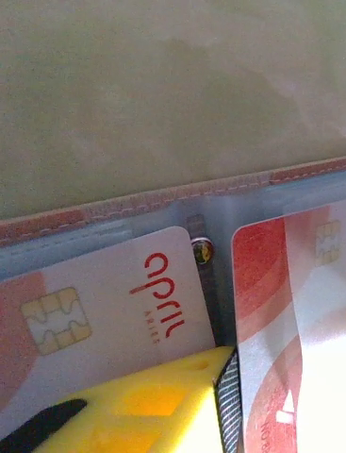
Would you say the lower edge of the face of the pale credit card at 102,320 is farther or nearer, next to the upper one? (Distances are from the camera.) farther
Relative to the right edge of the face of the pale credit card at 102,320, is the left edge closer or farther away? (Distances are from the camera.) closer
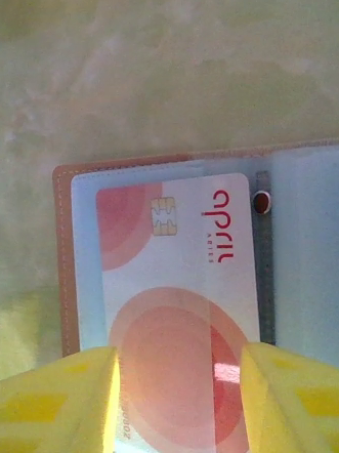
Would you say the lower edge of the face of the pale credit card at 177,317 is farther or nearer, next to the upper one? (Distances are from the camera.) farther
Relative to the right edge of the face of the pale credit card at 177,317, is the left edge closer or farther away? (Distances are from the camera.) farther away
